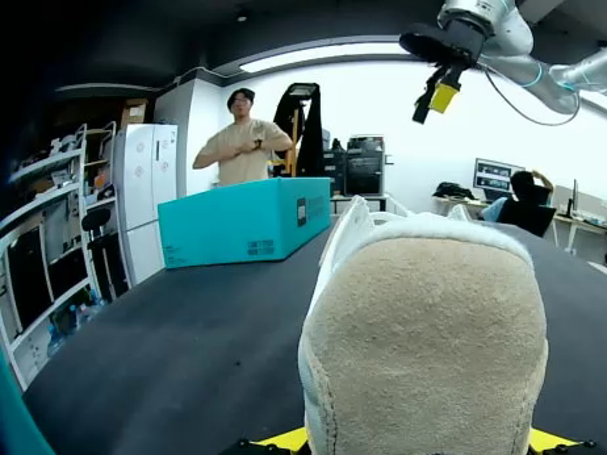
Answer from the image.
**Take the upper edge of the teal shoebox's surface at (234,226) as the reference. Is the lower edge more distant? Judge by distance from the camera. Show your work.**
Normal (right, down, forward): [-0.31, 0.18, -0.93]
Result: yep

